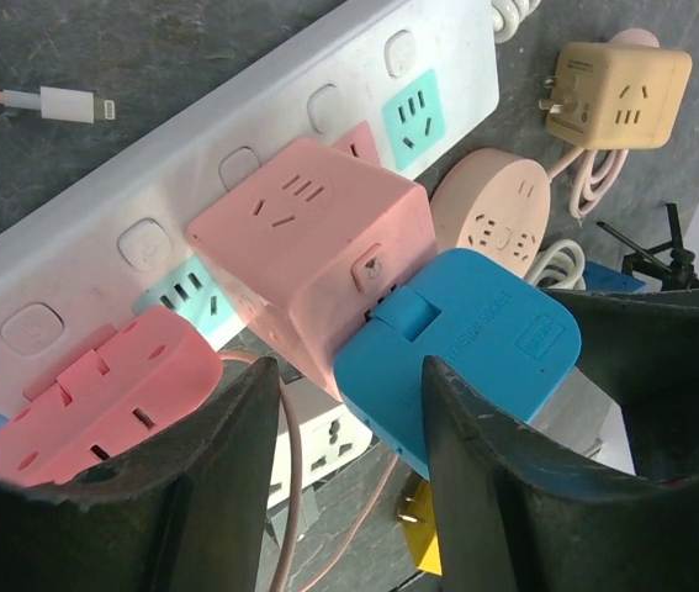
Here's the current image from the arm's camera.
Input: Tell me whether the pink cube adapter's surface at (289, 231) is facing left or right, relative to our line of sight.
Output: Left
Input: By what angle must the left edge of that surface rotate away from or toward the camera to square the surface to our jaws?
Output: Turn it 15 degrees toward the camera
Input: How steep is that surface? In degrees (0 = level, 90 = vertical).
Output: 84 degrees
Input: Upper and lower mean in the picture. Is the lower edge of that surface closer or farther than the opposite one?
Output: Closer
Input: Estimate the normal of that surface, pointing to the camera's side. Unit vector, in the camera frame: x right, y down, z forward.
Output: [-0.26, -0.57, -0.78]
